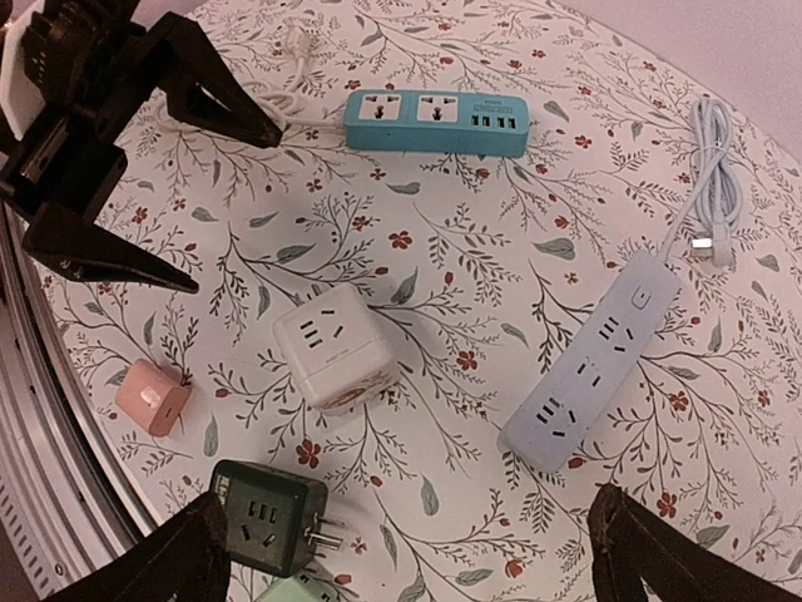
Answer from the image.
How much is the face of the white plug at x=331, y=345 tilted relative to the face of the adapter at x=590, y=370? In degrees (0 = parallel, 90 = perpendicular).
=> 0 degrees
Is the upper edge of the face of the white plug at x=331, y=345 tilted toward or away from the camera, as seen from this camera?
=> Away from the camera
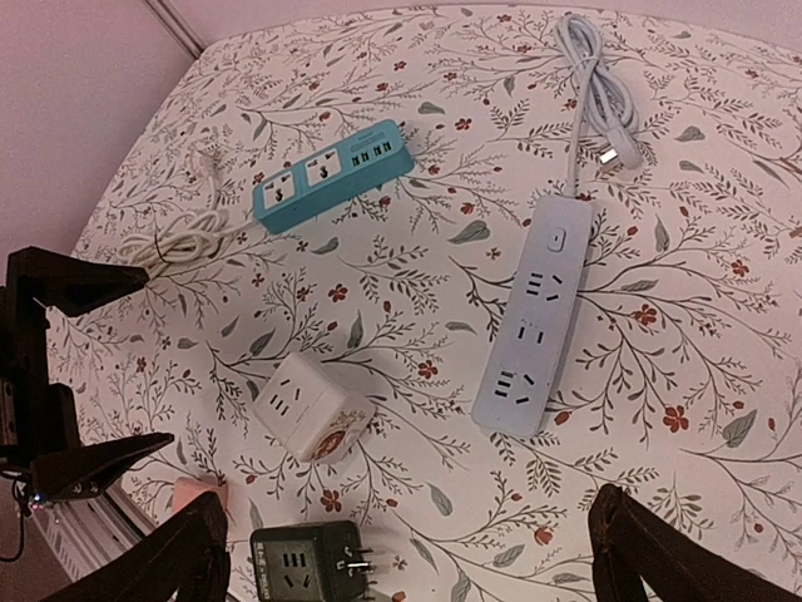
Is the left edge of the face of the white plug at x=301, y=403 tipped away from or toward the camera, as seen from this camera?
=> Away from the camera
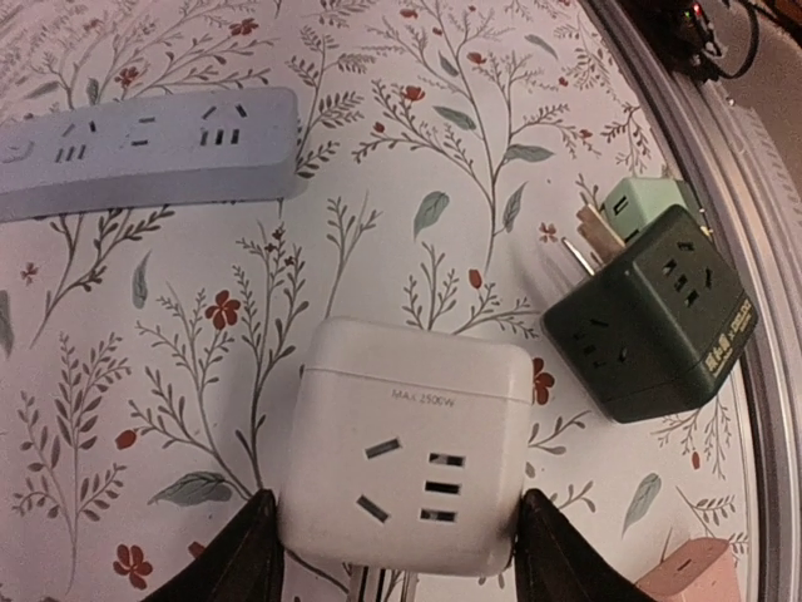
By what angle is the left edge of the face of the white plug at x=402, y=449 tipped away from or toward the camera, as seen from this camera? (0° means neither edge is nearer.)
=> 4 degrees toward the camera
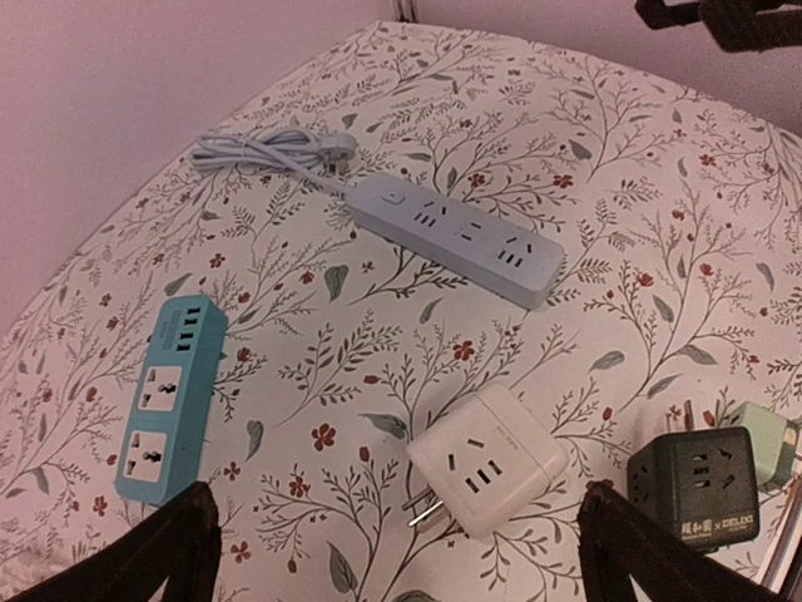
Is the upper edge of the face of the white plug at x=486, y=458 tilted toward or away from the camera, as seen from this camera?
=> Away from the camera
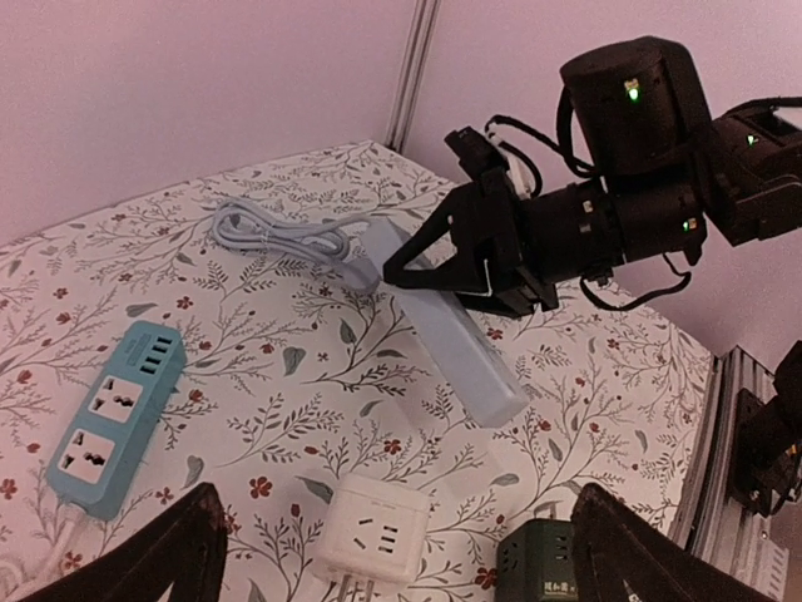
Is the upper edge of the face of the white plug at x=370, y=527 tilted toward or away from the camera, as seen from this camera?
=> Away from the camera
